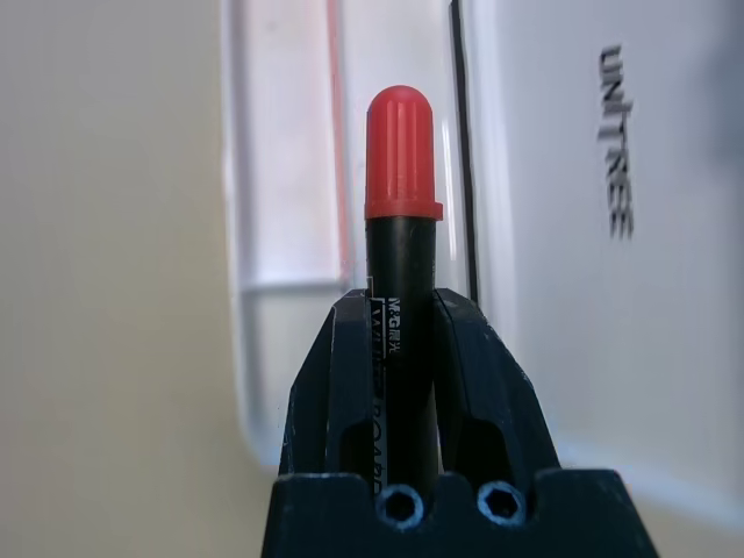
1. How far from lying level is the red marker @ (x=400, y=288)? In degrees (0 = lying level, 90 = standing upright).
1°
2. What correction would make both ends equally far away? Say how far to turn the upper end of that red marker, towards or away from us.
turn it towards us by 4°
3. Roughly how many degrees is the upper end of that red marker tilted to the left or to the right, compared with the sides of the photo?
to the left by 1°
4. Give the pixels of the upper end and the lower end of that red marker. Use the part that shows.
(x=395, y=86) and (x=405, y=493)
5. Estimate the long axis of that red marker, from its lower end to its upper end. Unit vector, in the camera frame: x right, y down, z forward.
(-0.02, -1.00, 0.08)
